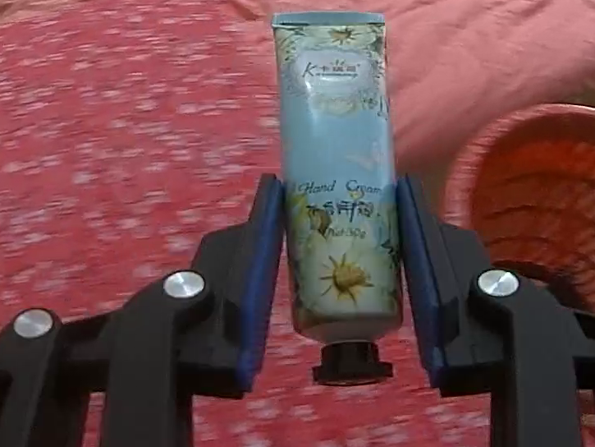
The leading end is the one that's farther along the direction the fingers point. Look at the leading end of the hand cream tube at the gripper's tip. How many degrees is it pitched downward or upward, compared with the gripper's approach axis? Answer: 41 degrees up
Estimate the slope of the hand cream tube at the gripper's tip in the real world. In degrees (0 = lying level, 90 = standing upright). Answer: 19 degrees
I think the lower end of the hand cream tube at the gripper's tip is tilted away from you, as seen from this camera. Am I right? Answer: No
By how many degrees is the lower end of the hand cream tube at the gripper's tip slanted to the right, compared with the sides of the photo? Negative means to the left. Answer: 4
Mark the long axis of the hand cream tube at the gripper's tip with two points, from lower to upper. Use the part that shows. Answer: 350,384 and 327,11
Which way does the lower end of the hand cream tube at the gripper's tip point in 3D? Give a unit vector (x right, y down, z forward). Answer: [0.02, 0.96, -0.29]
